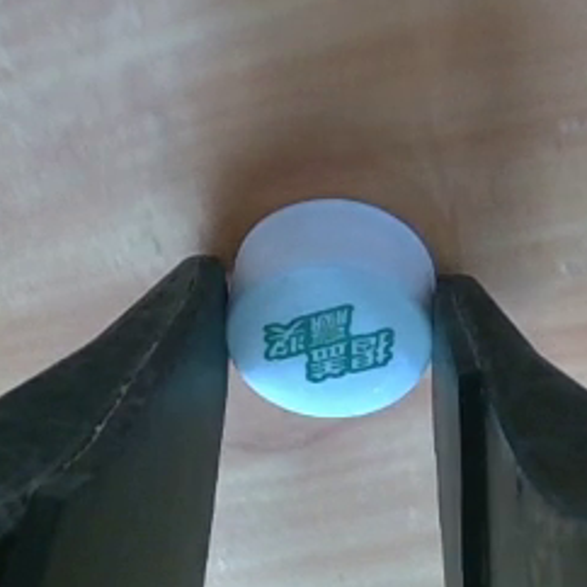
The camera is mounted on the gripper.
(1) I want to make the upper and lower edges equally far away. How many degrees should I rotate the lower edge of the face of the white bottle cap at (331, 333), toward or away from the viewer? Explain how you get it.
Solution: Normal (right, down, forward): x=-0.03, y=0.50, z=-0.87
Result: Turn it toward the viewer by 32 deg.
